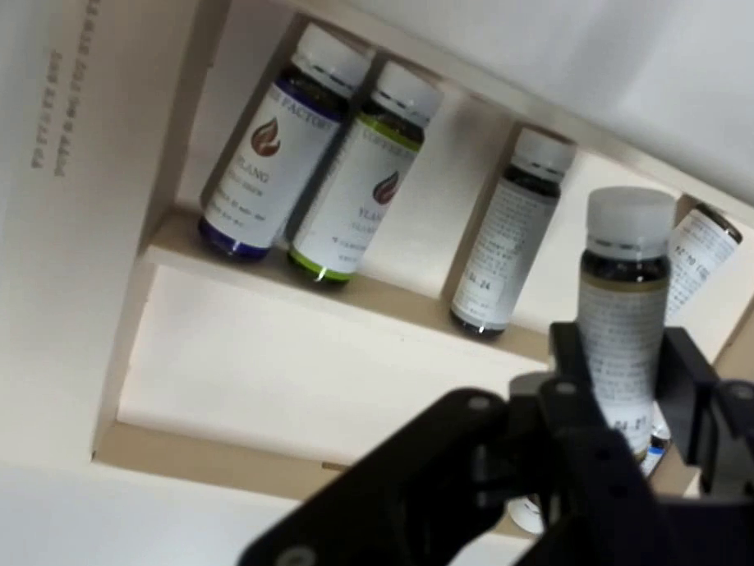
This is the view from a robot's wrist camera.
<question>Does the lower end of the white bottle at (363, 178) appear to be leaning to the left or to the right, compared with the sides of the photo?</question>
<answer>Left</answer>
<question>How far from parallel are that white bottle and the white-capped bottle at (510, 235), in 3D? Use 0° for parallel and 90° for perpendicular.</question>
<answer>8°</answer>
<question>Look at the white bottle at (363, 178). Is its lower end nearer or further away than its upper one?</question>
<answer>Further away</answer>
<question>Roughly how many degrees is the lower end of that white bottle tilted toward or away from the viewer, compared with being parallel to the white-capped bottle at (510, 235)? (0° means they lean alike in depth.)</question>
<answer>Toward by 1°</answer>
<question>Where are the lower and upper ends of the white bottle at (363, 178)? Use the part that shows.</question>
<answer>(313, 279) and (415, 74)</answer>
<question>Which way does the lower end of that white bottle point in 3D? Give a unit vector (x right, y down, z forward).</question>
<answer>[-0.44, 0.85, 0.30]</answer>
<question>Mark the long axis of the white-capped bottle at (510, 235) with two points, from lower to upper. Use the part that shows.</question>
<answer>(472, 333) and (550, 134)</answer>
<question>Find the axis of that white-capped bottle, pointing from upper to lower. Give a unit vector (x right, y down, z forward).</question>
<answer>[-0.30, 0.90, 0.32]</answer>
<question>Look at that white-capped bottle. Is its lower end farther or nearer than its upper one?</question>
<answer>Farther</answer>
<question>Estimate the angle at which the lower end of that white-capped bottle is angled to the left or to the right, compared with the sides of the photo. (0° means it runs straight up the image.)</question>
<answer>Left by 22°</answer>
